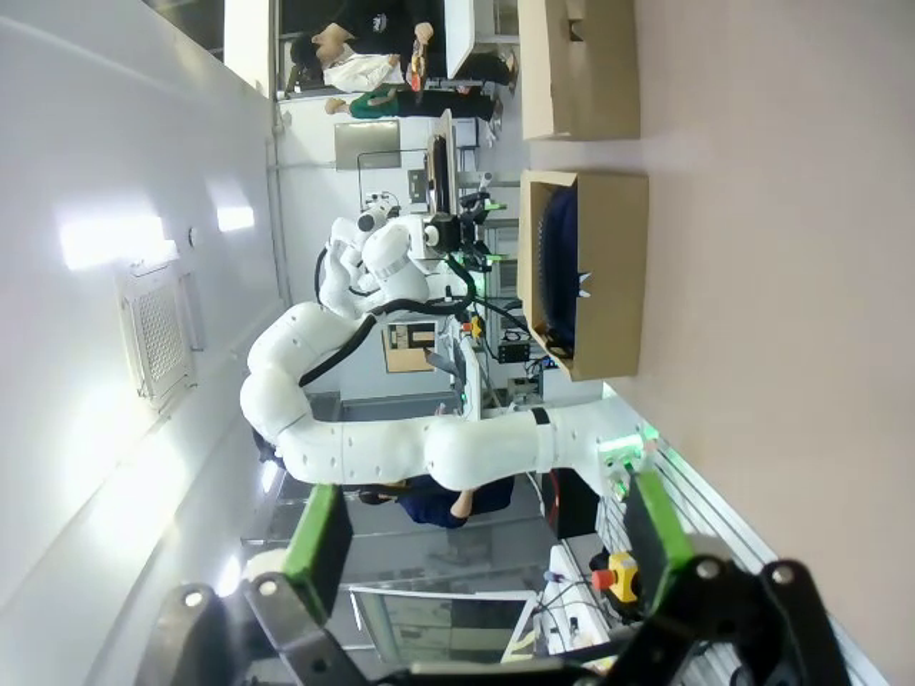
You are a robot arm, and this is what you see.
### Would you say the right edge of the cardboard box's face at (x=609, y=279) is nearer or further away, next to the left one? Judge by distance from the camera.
Further away.

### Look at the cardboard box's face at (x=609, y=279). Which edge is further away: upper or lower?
Lower.

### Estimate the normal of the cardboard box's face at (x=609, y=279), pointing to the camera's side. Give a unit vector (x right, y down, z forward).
[0.14, 0.34, -0.93]

